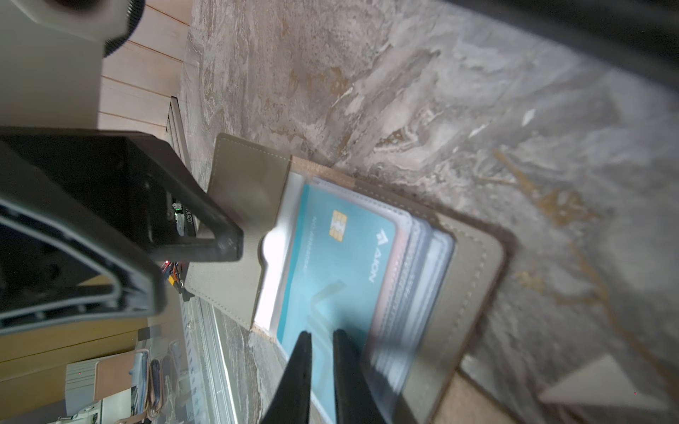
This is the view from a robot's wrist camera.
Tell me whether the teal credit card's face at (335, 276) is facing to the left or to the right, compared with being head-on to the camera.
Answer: to the left
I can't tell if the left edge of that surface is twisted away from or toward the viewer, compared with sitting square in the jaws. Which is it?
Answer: away from the viewer
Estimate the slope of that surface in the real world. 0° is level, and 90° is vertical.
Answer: 2 degrees
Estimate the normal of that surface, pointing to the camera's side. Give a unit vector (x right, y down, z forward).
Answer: [-0.69, 0.00, -0.73]
